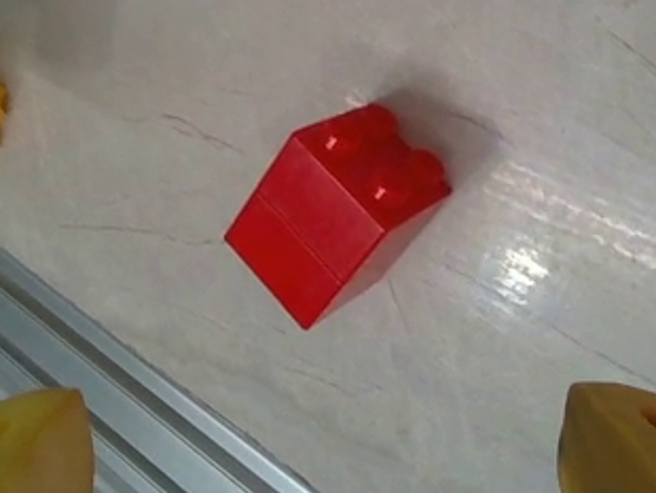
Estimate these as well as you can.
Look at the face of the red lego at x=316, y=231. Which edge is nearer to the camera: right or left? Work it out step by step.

Normal (right, down, forward): [-0.57, 0.34, -0.75]
Result: the right edge

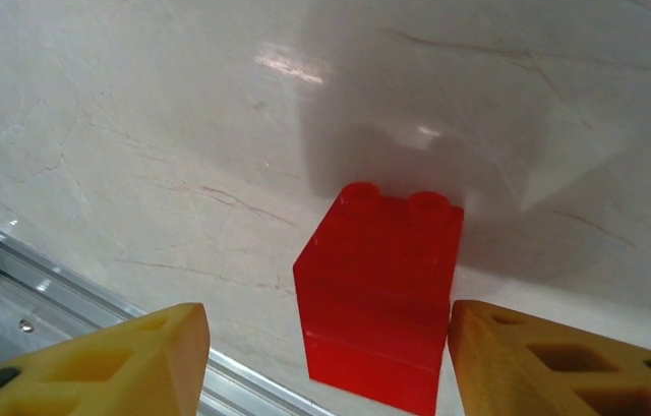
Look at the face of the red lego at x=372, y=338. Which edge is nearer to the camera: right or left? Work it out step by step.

Normal (right, down, forward): [-0.34, 0.58, -0.74]
Result: the right edge

